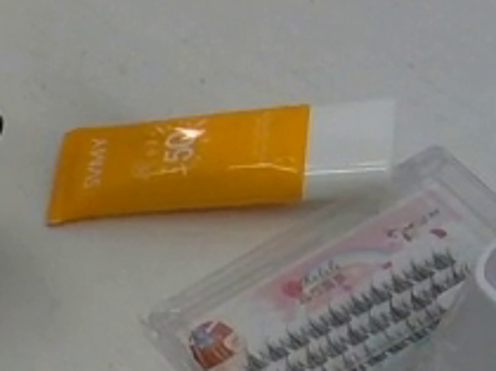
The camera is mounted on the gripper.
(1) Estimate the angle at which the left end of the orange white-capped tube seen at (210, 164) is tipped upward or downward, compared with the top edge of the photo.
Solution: Downward by 6 degrees
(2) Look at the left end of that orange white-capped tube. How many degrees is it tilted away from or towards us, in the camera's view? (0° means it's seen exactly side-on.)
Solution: Away from us by 6 degrees
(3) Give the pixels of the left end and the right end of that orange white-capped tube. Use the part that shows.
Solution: (46, 179) and (395, 146)
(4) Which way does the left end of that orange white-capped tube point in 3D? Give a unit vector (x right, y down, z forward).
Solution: [-1.00, 0.02, 0.06]
